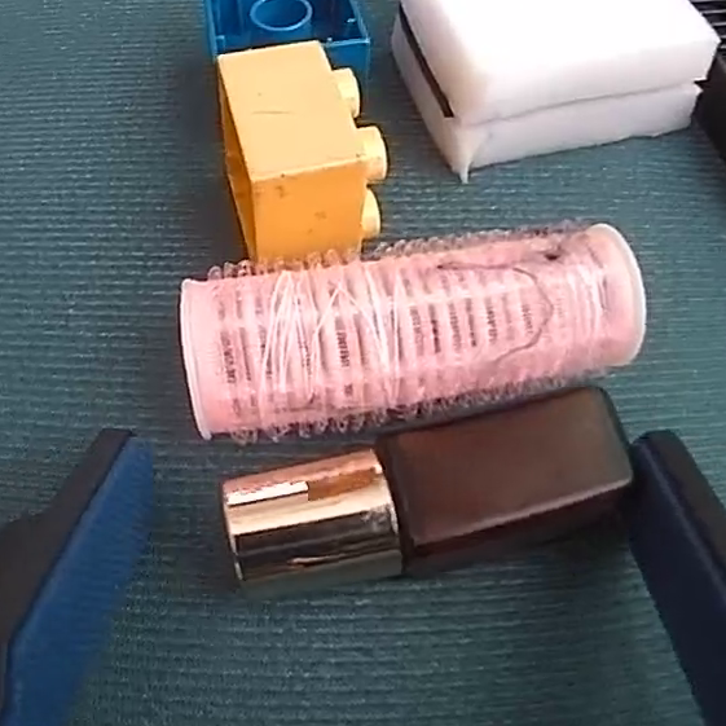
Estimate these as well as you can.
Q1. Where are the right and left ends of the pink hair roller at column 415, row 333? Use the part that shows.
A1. column 643, row 285 and column 186, row 375

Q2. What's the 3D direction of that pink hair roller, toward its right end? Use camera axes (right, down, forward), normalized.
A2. x=0.98, y=-0.19, z=0.08

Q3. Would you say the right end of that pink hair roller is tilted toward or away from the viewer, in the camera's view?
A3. away

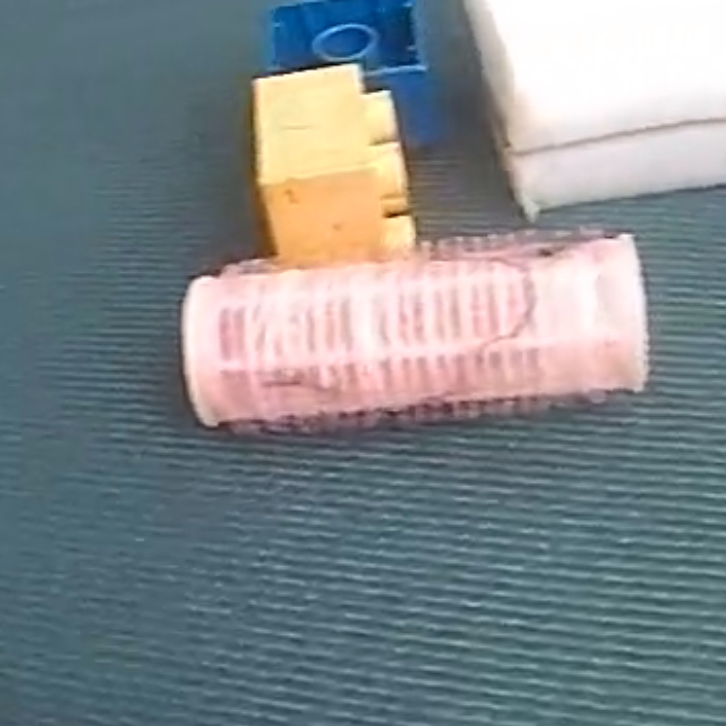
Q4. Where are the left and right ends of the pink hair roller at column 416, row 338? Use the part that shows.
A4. column 184, row 364 and column 647, row 313

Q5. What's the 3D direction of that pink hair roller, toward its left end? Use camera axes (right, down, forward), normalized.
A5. x=-0.98, y=0.11, z=0.16

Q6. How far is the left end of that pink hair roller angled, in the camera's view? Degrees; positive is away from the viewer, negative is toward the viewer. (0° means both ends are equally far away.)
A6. 7

